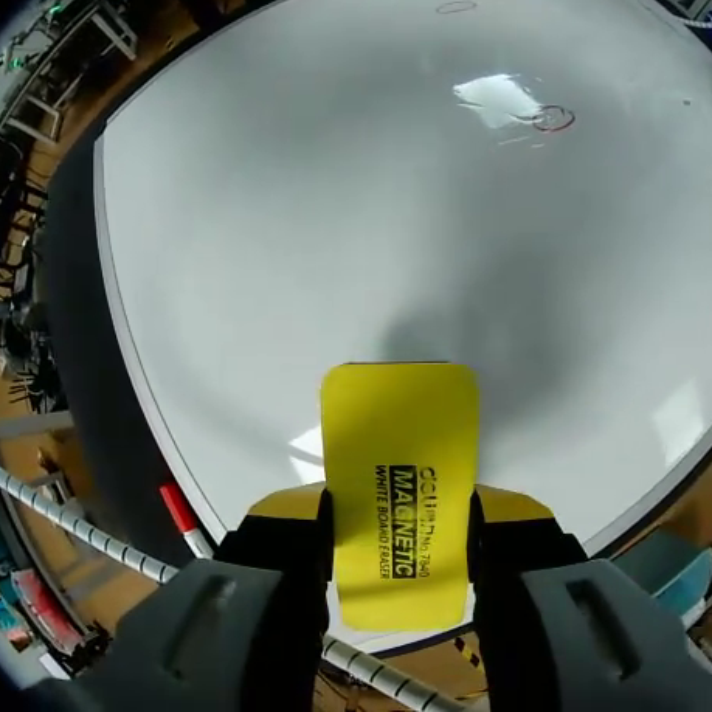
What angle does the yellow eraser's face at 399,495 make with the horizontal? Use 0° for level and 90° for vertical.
3 deg
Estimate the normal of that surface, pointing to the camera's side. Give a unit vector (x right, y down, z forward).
(-0.15, -0.03, -0.99)
